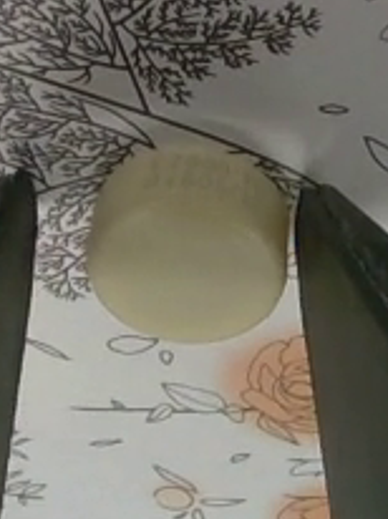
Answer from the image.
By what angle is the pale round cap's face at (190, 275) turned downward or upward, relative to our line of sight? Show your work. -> Normal (right, down, forward): [-0.04, 0.67, -0.74]
Result: down by 43°
